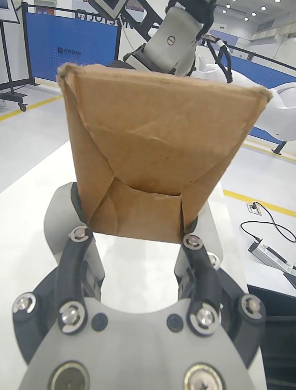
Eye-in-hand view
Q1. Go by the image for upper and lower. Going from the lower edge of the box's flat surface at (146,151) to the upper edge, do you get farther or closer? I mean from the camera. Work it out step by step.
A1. Normal (right, down, forward): x=-0.02, y=0.61, z=-0.79
Result: closer

